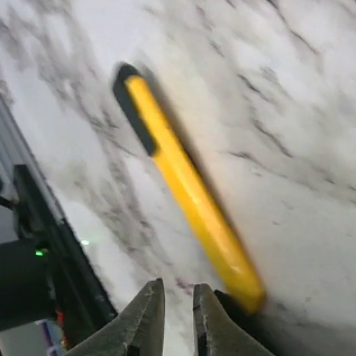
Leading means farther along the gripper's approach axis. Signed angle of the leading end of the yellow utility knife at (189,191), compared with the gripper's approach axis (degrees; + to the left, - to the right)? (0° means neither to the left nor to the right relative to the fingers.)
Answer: 30
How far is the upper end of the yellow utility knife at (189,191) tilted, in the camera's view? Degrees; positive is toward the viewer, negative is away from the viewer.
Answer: -21
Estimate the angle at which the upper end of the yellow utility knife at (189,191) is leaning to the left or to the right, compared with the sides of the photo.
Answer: To the left by 30 degrees.
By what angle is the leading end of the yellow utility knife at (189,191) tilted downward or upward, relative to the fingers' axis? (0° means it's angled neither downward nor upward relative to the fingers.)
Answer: Upward by 25 degrees.
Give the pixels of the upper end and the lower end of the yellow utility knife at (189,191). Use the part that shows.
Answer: (117,66) and (257,310)
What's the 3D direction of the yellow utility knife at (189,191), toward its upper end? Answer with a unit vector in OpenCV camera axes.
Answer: (-0.47, -0.81, 0.36)
